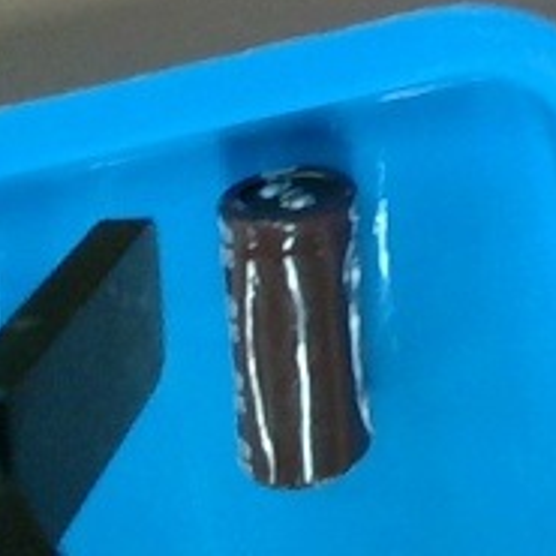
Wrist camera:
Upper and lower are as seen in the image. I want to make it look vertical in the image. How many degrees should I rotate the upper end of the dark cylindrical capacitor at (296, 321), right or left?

turn it right by 3 degrees

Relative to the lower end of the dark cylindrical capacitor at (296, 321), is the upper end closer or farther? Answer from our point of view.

closer

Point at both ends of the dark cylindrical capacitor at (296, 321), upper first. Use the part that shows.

(287, 170) and (306, 486)

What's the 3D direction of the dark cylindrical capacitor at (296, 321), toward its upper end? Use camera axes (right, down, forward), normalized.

x=-0.09, y=-0.91, z=-0.40

